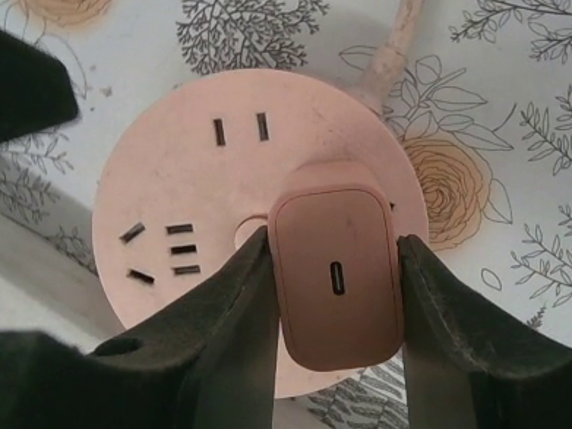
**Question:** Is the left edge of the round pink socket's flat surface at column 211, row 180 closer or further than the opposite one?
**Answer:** Further.

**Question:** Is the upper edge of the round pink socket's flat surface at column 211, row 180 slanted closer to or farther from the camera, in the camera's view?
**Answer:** Closer to the camera.

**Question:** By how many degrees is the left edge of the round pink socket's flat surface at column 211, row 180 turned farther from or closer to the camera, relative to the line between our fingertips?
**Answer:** 0 degrees.

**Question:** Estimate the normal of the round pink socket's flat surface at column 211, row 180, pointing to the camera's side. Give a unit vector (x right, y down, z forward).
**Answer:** (-0.11, 0.25, -0.96)

